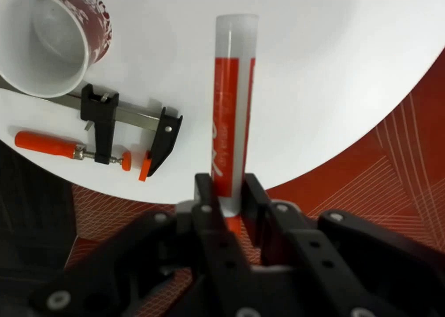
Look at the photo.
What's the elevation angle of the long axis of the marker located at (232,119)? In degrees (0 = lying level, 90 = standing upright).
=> 12 deg
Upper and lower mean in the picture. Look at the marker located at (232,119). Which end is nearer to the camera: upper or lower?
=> Upper
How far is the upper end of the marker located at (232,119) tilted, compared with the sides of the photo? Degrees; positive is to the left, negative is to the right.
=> -4
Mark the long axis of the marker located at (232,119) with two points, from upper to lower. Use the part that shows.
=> (239,14) and (225,216)
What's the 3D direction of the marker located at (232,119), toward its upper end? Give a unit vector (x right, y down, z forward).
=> (0.05, -0.93, -0.36)
